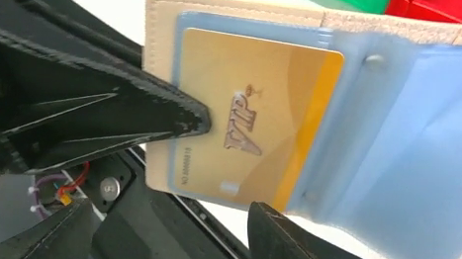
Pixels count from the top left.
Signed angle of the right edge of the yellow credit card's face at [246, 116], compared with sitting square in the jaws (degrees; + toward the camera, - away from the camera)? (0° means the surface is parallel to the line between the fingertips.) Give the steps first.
Normal (right, down, forward): [-0.20, 0.59, -0.78]
Line between the fingertips: [0.99, 0.01, 0.14]
Result: 18
